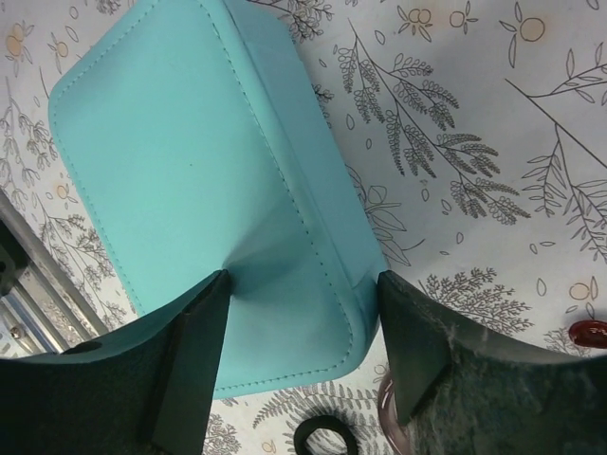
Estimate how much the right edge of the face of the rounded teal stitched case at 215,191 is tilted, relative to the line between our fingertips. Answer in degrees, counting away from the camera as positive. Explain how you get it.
Normal (right, down, forward): (-0.39, 0.24, -0.89)
Line between the fingertips: (1.00, 0.00, -0.02)
Result: -22

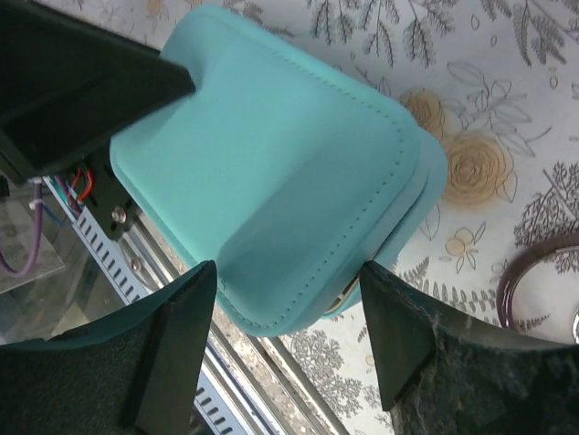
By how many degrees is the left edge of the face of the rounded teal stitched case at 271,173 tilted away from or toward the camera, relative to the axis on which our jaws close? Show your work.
Normal (right, down, forward): (-0.45, -0.15, -0.88)
Line between the fingertips: (1.00, 0.00, -0.01)
Result: 26° away from the camera

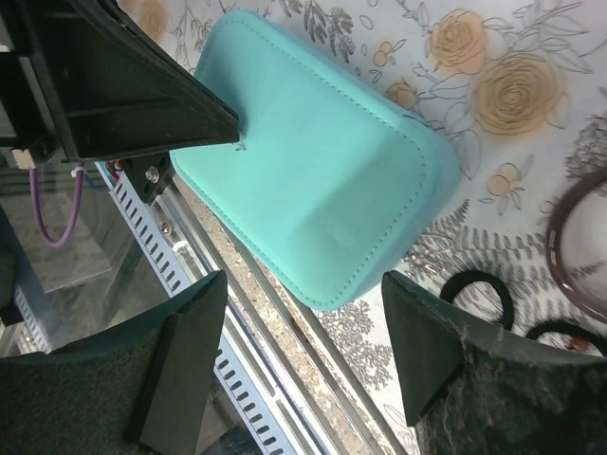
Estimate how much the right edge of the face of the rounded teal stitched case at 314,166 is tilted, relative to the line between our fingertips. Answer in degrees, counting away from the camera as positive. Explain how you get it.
Normal (right, down, forward): (-0.54, 0.13, -0.83)
Line between the fingertips: (1.00, 0.00, -0.02)
Result: -32

